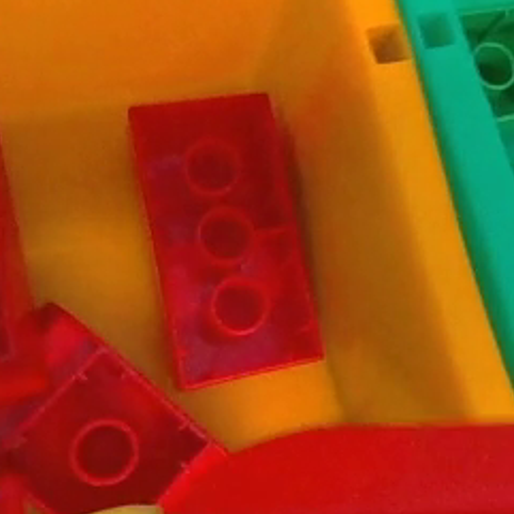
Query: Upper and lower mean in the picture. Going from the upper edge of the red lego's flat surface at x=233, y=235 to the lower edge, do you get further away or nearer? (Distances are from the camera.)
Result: nearer
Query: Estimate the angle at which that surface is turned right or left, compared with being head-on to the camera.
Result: right by 4 deg
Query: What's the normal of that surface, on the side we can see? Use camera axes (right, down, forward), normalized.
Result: [0.10, -0.19, -0.98]
